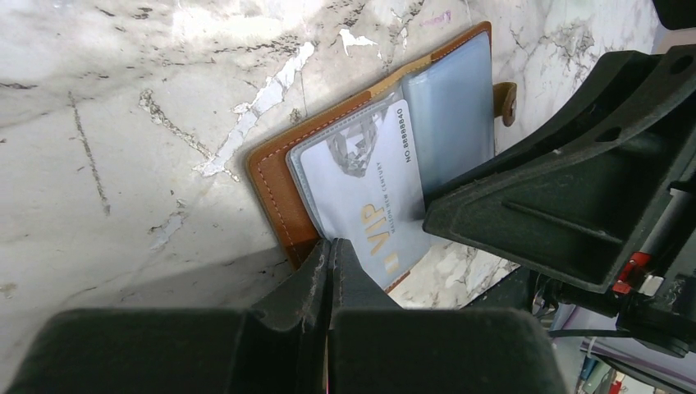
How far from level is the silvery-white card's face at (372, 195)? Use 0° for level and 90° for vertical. 4 degrees
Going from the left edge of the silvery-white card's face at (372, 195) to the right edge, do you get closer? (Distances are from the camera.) No
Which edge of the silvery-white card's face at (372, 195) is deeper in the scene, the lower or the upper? Lower
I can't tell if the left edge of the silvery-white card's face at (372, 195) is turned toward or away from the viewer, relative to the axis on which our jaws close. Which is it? Toward
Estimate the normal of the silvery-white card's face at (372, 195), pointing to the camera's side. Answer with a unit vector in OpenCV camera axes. [0.63, 0.26, -0.73]
